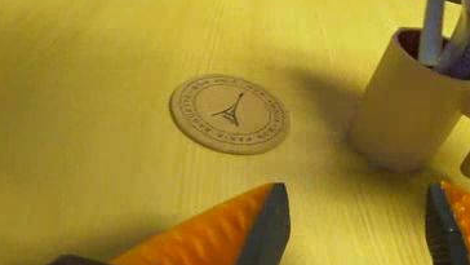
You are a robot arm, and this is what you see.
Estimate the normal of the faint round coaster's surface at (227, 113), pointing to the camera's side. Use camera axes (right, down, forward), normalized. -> [0.22, -0.66, -0.72]
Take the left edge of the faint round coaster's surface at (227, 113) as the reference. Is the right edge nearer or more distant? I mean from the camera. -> More distant.
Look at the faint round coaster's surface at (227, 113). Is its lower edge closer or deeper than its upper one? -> Closer.
